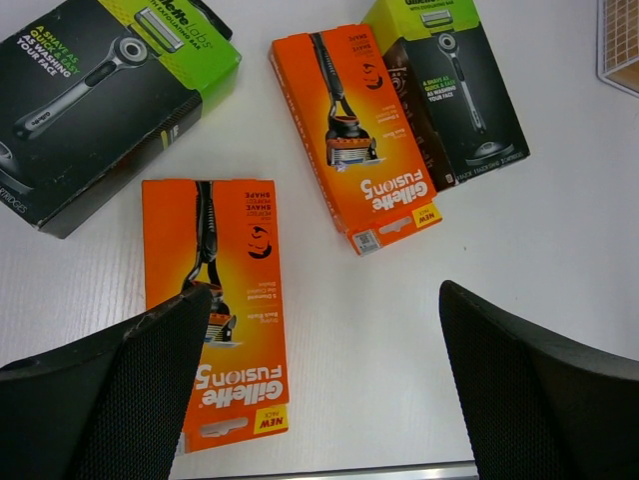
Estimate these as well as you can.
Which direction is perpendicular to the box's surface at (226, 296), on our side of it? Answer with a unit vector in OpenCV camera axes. [0.32, -0.10, -0.94]
